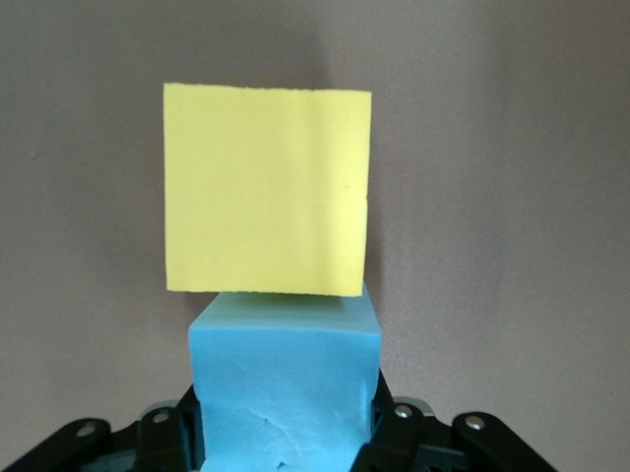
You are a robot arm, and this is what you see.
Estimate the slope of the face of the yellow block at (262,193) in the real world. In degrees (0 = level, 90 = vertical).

2 deg

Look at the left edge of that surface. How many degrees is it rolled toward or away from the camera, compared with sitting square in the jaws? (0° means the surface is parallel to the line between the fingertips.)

toward by 3 deg

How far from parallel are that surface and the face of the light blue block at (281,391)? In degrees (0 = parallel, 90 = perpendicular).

3 deg

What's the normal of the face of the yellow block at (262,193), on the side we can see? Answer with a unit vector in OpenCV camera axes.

(0.05, 0.10, -0.99)

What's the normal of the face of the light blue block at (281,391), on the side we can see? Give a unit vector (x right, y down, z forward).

(0.00, 0.13, -0.99)

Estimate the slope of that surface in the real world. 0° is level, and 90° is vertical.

2 deg

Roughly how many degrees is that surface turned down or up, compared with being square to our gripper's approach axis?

down by 1 deg

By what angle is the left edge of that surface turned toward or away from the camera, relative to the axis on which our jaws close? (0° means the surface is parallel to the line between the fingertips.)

0 deg

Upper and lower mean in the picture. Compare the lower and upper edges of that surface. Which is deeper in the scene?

lower

